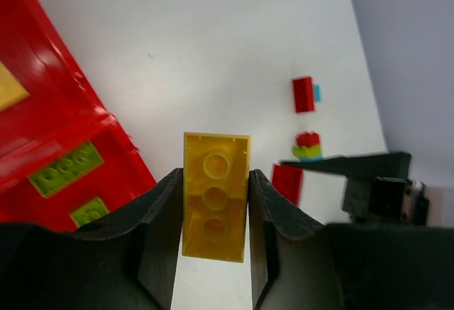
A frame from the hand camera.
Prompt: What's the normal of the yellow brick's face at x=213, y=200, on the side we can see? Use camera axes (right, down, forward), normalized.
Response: x=-0.05, y=0.15, z=-0.99

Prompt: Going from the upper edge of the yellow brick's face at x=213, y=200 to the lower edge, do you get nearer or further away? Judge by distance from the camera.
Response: Further away

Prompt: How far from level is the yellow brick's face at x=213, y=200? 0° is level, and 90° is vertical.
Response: 40 deg

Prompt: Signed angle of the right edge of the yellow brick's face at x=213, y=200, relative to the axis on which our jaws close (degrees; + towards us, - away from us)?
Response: 3

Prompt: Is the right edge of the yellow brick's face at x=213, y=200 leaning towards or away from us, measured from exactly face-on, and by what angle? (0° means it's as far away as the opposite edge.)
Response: 6 deg towards

